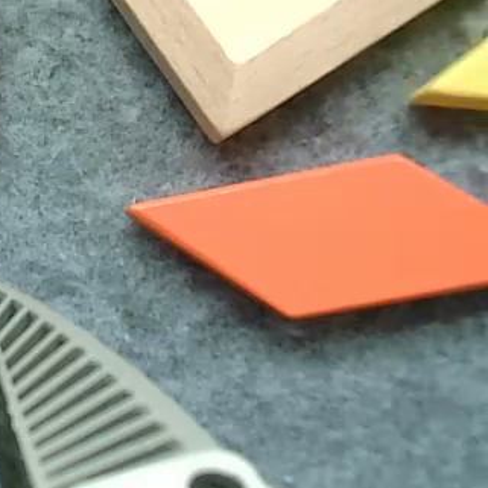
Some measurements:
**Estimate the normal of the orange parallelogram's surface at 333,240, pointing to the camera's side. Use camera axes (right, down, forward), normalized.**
(0.18, -0.01, -0.98)

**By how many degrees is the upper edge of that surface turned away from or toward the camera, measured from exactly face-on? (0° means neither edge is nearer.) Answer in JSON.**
{"direction": "away", "degrees": 1}

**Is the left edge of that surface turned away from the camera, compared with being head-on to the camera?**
No.

